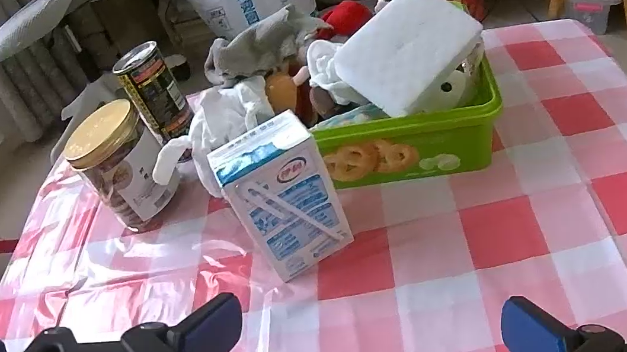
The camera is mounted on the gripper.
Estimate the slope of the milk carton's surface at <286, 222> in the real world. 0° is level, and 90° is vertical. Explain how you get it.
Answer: Normal (right, down, forward): [0.42, 0.51, -0.75]
Up: [-0.31, -0.70, -0.64]
Result: 89 degrees.
